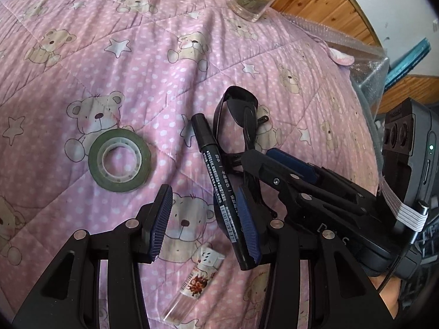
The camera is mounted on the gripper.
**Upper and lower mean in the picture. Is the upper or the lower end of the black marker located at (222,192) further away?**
Upper

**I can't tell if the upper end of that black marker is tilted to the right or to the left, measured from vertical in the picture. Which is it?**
Left

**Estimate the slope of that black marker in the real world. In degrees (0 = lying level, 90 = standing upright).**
15 deg

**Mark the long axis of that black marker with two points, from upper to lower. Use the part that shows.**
(197,113) and (247,270)

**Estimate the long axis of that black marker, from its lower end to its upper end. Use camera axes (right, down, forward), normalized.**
(-0.30, -0.89, 0.35)

